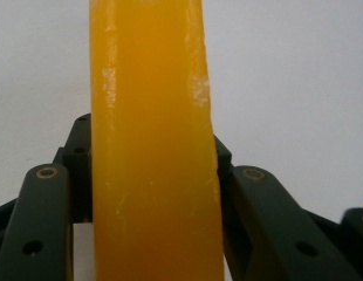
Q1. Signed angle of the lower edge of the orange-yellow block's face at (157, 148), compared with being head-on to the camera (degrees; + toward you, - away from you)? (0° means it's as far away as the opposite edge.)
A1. 3

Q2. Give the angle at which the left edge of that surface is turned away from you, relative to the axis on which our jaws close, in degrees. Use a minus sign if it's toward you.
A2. 1

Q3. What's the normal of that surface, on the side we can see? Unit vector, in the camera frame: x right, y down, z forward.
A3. (0.22, -0.08, -0.97)

